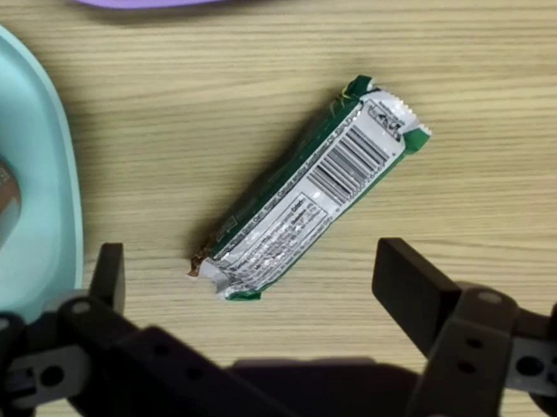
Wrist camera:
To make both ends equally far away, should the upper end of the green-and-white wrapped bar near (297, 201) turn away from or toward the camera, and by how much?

Turn it 5° away from the camera.

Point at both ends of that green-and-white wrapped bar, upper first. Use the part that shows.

(399, 98) and (207, 293)

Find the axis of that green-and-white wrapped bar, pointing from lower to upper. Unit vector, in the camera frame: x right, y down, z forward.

(0.68, -0.72, -0.12)

